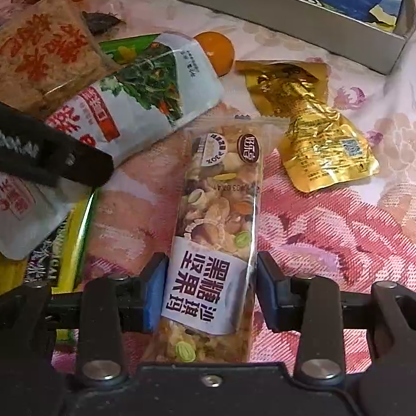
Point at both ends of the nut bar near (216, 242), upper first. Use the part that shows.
(230, 112) and (201, 370)
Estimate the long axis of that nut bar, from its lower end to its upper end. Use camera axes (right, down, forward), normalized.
[0.11, -0.86, 0.50]
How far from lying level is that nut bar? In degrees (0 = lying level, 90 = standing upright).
6 degrees
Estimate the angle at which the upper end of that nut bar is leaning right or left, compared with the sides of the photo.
6 degrees right
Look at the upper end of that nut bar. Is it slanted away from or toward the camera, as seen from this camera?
Away from the camera
